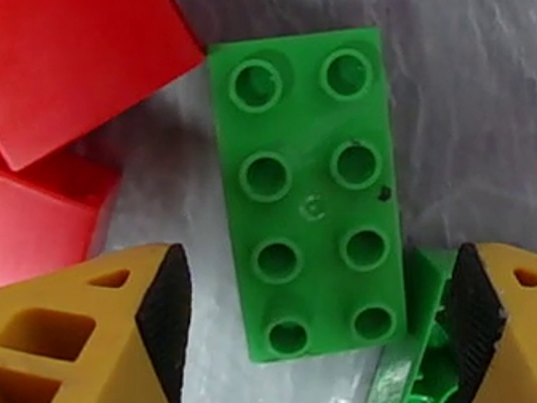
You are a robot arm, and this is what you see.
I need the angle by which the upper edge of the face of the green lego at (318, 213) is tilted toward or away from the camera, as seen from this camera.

toward by 15°

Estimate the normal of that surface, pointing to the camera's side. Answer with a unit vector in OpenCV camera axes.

x=0.06, y=0.24, z=-0.97

